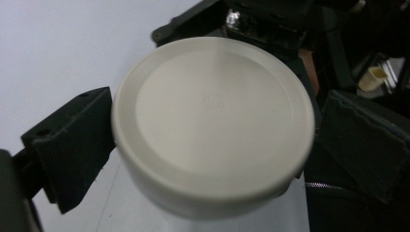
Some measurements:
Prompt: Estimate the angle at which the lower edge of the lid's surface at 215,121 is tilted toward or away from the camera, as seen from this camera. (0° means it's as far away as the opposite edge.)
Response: Toward by 30°

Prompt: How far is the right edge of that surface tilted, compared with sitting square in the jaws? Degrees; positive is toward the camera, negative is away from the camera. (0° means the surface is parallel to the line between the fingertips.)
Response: -3

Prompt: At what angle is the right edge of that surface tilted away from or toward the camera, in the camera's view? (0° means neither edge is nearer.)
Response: Away by 6°

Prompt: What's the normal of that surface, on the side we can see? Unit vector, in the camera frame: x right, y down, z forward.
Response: x=0.04, y=-0.52, z=-0.85

